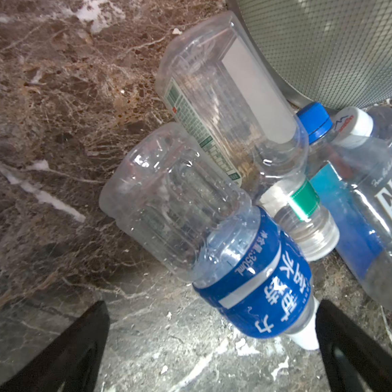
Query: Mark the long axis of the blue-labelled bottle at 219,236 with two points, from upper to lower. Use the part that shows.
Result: 137,145 and 319,346
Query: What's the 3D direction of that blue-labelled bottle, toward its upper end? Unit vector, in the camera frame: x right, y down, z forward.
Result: [-0.69, -0.72, -0.06]
